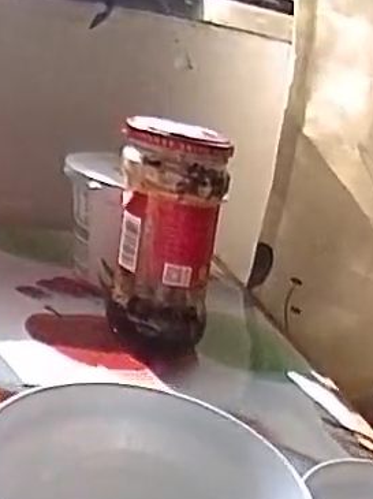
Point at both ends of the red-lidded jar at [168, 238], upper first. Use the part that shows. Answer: [183, 123] and [147, 353]
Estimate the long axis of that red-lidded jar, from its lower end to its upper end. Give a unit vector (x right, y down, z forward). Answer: (0.21, -0.95, -0.25)
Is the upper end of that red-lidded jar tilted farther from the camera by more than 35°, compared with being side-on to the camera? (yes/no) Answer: no
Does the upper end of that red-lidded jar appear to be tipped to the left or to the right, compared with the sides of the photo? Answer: right
